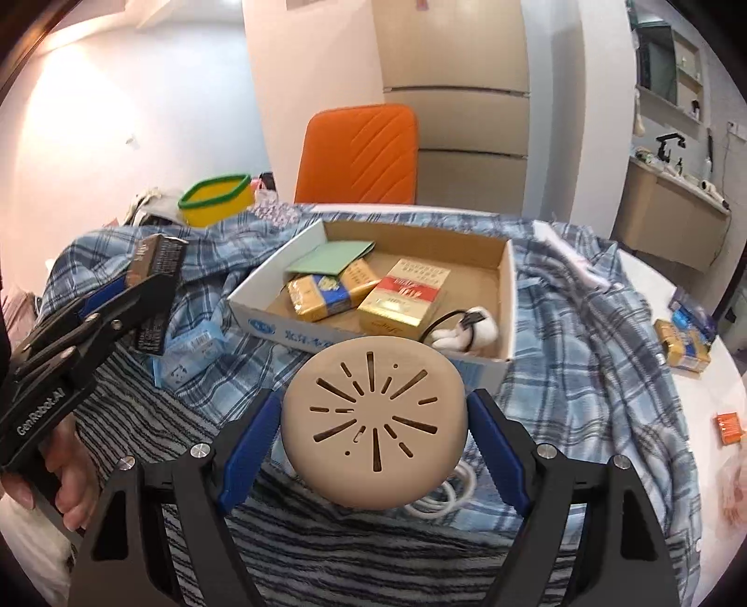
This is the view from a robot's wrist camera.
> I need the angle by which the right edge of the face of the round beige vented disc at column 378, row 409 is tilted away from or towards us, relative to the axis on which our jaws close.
Towards by 7 degrees
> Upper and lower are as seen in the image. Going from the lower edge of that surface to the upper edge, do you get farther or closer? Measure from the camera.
Farther
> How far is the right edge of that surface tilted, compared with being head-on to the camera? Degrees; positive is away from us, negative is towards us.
-7
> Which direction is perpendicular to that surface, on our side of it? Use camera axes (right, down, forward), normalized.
x=-0.12, y=-0.70, z=-0.70
